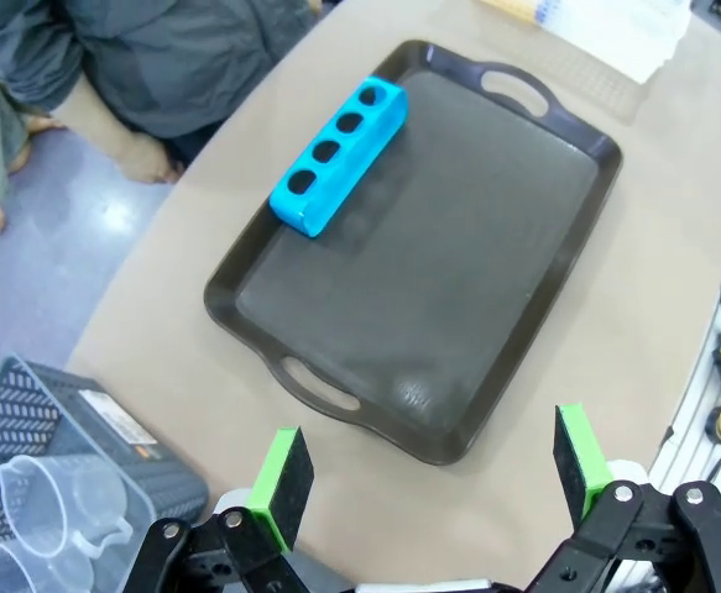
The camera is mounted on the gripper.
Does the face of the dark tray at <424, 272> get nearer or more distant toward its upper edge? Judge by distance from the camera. more distant
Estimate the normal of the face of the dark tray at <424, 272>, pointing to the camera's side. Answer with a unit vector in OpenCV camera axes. (-0.09, -0.23, -0.97)
